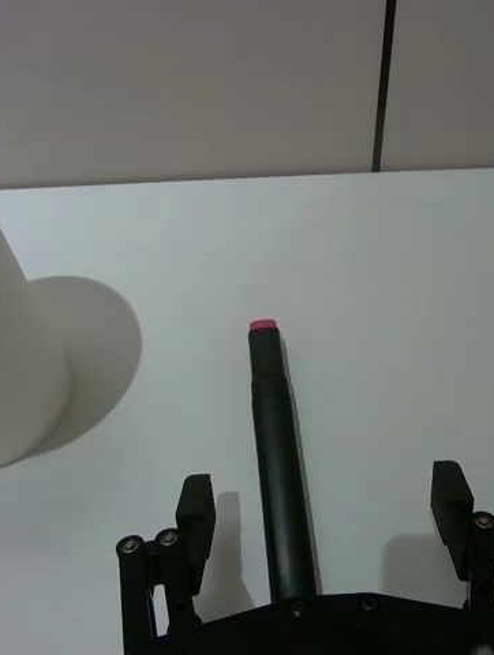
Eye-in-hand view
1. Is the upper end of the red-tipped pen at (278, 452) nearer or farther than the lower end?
farther
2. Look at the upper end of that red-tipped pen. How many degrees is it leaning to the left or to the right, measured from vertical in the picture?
to the left by 6 deg
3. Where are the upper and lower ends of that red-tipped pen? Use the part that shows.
(264, 319) and (293, 599)
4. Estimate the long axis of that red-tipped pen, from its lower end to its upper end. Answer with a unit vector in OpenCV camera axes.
[-0.07, -0.85, 0.53]
